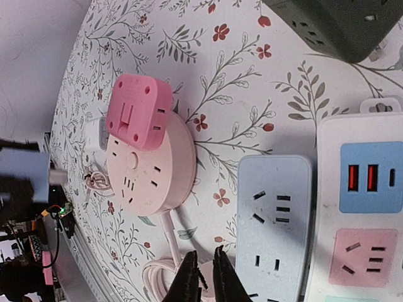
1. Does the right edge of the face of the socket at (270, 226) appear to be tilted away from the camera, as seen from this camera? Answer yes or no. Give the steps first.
Normal (right, down, forward): [-0.61, 0.00, -0.79]
Result: no
